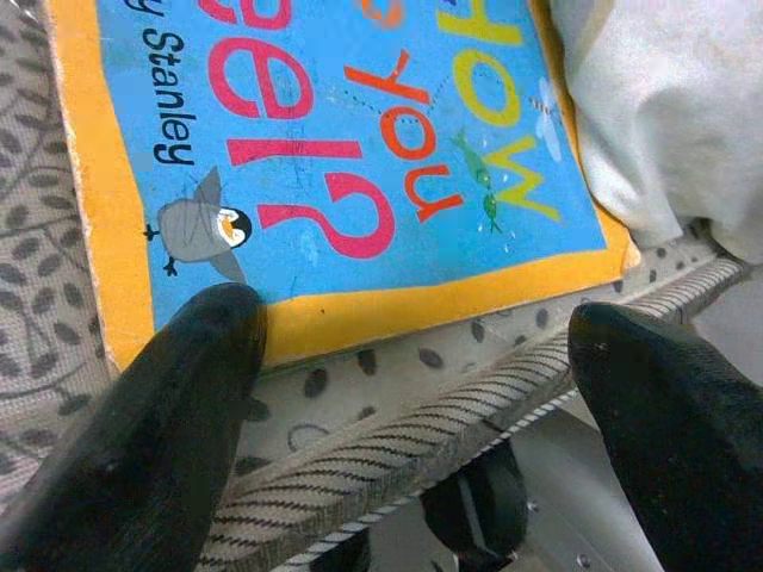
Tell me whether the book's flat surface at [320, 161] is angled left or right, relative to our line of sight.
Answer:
right
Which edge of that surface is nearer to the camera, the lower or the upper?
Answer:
the lower edge
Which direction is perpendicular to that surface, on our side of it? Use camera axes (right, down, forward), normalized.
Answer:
[0.48, -0.20, -0.85]
